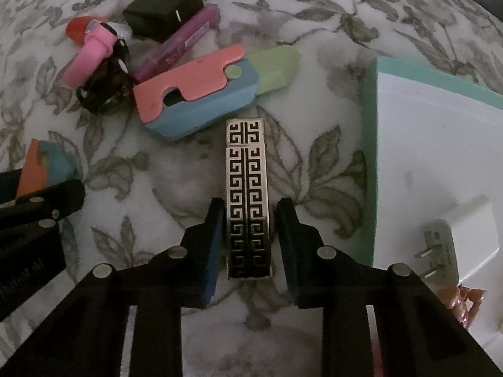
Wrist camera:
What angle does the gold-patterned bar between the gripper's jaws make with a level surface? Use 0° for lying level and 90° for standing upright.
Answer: 1°
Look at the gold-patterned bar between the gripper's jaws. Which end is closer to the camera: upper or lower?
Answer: lower
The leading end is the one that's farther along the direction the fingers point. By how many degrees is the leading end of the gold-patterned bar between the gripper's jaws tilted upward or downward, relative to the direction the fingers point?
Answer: 53° up
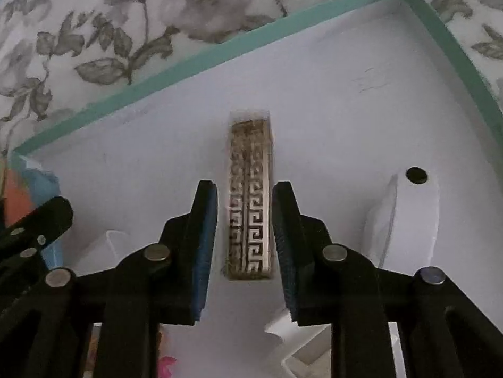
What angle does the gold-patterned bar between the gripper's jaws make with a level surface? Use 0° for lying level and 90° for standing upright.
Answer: 3°
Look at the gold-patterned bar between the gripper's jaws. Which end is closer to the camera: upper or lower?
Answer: lower
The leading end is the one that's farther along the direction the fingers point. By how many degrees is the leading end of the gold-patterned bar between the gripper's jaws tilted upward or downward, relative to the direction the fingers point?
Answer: 47° up
